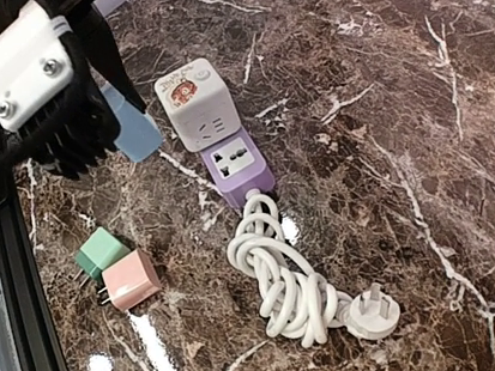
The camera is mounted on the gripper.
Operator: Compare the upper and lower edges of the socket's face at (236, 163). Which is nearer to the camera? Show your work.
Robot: Normal (right, down, forward): (-0.31, -0.47, -0.82)
Result: lower
